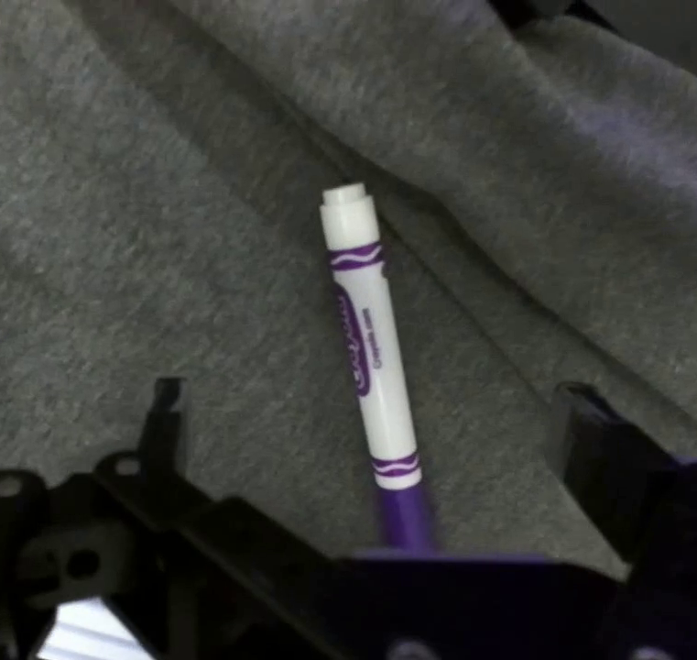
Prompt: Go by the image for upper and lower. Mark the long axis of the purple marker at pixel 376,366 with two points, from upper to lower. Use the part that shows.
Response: 338,186 and 415,555

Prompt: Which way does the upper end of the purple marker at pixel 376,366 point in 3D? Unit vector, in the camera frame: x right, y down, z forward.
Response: [-0.20, -0.95, -0.23]

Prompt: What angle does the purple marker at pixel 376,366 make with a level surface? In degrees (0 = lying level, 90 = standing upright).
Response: 2°

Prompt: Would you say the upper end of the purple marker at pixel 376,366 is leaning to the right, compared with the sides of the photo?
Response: no

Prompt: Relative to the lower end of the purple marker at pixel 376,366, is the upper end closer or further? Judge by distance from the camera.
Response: closer

